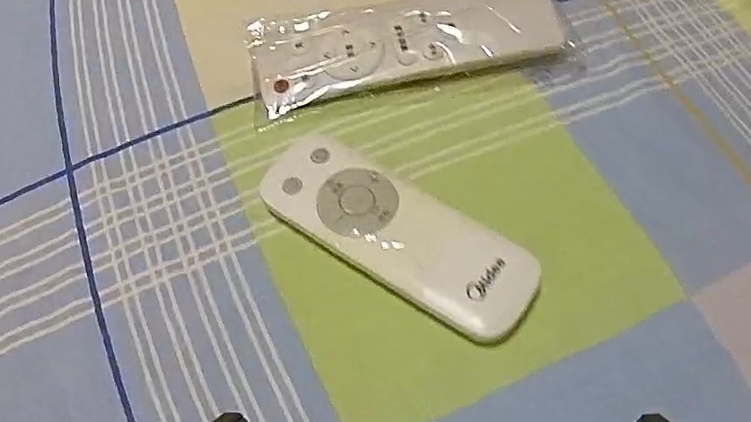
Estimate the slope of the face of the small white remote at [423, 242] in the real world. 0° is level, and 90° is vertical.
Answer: 1°.
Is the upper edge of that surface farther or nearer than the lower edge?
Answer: Farther.
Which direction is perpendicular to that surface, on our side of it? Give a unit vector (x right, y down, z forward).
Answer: x=-0.02, y=-0.52, z=-0.86
